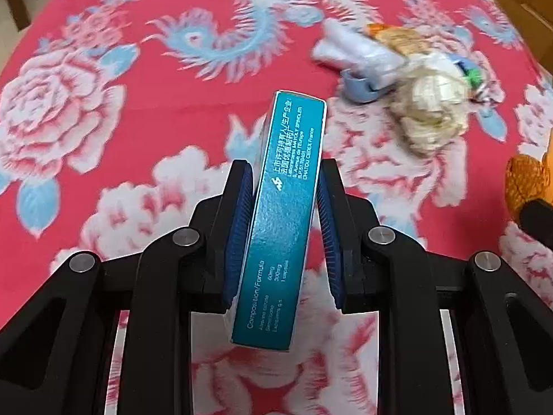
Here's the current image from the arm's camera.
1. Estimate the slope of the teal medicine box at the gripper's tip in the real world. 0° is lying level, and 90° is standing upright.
9 deg.
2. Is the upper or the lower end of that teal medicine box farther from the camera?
Upper.
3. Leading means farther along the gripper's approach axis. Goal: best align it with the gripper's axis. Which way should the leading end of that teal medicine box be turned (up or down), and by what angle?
Turn it down by 41 deg.
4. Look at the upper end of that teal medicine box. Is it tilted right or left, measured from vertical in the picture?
Right.
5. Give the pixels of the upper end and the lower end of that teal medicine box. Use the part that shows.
column 297, row 92 and column 260, row 348
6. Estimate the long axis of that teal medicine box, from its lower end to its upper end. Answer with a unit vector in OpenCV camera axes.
[0.14, -0.96, 0.22]
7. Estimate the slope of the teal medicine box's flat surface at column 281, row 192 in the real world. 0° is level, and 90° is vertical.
9 deg.
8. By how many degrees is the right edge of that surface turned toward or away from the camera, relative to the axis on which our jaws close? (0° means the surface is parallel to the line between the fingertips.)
Away by 10 deg.
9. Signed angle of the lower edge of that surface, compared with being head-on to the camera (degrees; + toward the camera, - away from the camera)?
15
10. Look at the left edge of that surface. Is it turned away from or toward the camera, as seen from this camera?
Toward.
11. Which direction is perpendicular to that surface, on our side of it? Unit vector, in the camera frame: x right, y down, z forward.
[0.16, -0.21, -0.96]
